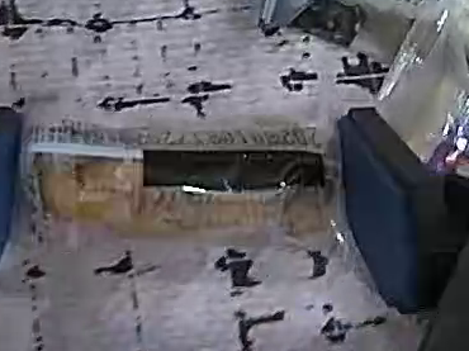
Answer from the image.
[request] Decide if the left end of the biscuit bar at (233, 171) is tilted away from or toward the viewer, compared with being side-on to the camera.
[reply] toward the viewer
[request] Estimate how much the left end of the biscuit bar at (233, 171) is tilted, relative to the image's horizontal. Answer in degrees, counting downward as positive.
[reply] -2
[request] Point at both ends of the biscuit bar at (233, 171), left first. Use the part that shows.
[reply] (141, 168) and (325, 172)
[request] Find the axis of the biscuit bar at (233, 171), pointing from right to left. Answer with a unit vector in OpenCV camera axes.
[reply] [-0.99, -0.03, -0.14]
